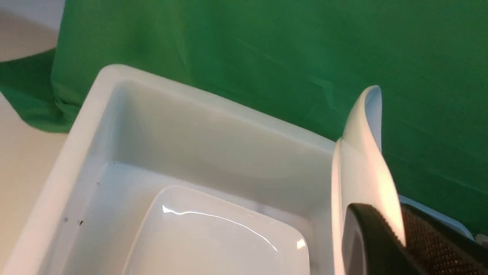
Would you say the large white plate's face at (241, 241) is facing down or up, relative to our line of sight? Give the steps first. Normal (right, down, forward): (0.45, -0.56, -0.70)
Result: up
